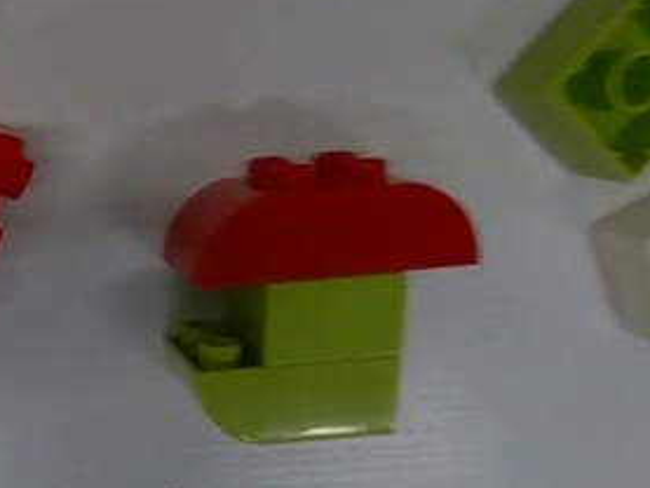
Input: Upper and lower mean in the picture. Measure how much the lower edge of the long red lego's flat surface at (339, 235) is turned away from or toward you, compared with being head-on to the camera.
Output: 9 degrees away
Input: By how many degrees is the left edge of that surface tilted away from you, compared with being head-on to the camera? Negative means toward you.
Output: -22
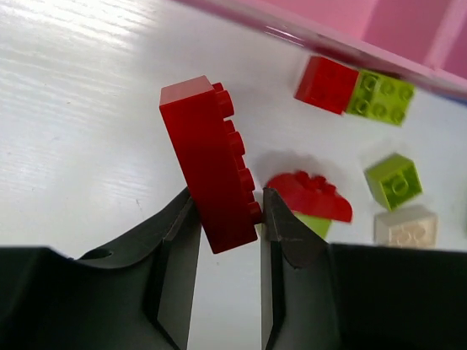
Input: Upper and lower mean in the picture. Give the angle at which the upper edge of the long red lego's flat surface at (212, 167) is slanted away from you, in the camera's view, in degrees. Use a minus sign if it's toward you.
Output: -29
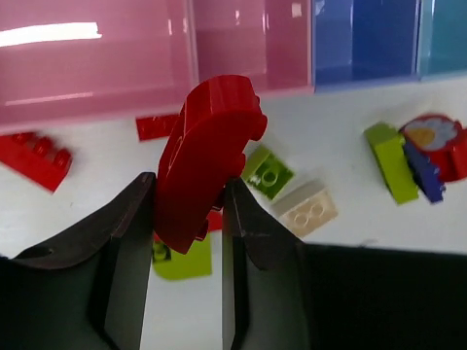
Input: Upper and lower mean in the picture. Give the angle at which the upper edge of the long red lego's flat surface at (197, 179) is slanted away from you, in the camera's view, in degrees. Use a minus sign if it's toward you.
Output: -39
